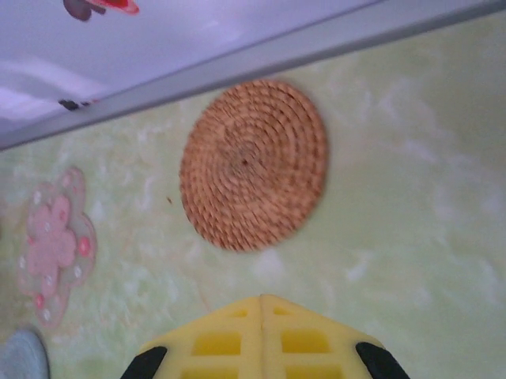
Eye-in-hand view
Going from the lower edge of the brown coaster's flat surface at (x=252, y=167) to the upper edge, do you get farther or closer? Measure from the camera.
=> Farther
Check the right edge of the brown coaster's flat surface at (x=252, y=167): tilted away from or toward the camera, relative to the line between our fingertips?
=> Toward the camera
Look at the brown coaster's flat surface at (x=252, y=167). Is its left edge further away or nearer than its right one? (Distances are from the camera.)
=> Further away
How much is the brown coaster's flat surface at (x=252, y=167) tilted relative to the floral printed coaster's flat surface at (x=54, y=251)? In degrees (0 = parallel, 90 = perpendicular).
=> 0°
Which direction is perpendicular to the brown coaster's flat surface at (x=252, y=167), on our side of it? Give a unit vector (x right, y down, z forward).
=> x=-0.55, y=-0.14, z=-0.82
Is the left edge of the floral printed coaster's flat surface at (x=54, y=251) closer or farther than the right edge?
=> Farther
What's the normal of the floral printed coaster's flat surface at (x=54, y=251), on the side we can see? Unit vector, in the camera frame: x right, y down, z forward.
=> x=-0.55, y=-0.15, z=-0.82
